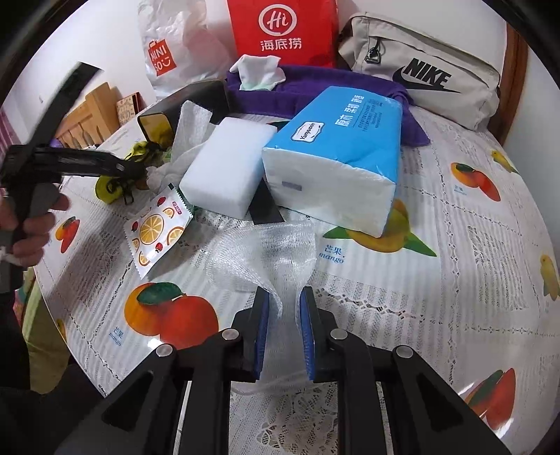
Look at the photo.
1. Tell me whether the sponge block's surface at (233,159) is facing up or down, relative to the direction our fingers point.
Up.
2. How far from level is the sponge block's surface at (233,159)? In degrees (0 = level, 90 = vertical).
18 deg.
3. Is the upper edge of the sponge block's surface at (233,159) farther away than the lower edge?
Yes.
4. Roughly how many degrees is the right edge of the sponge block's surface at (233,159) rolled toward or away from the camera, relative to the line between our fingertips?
Away by 4 deg.
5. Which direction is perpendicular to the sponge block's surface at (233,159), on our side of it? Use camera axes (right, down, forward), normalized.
(0.05, -0.35, -0.94)
